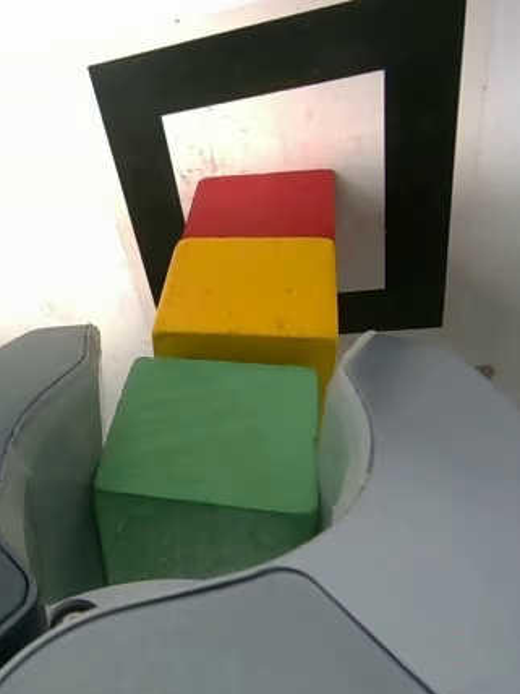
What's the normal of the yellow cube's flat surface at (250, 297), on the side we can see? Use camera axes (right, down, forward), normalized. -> x=0.01, y=-0.74, z=-0.67
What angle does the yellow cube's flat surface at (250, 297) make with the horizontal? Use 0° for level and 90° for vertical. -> 88°
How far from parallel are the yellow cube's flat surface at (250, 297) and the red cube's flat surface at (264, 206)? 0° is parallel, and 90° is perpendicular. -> 3°
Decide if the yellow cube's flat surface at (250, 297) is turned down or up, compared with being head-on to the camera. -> up
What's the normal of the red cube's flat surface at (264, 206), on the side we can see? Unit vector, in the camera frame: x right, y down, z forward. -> x=-0.02, y=-0.77, z=-0.64
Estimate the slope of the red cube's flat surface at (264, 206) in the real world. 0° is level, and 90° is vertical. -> 90°
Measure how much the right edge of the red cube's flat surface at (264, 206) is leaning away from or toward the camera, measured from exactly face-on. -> toward by 5°
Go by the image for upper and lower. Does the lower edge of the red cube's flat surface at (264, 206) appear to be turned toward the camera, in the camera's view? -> yep
